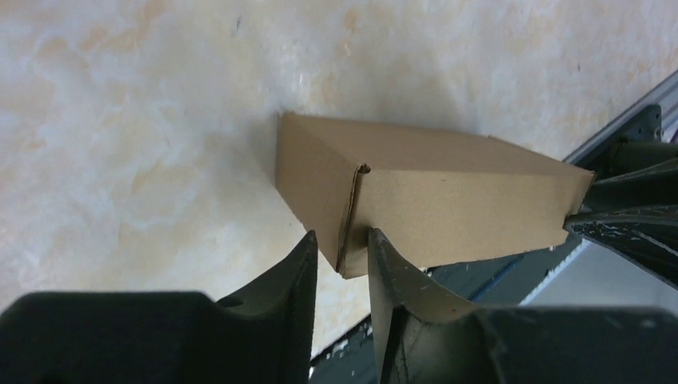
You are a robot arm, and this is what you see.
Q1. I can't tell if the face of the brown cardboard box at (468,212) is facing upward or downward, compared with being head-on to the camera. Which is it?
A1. Down

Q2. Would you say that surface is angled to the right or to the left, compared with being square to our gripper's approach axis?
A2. Right

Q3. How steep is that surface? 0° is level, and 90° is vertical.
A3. 8°

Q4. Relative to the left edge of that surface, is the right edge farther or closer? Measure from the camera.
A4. Farther

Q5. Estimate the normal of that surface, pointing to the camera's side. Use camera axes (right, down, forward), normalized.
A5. [0.44, 0.34, -0.83]

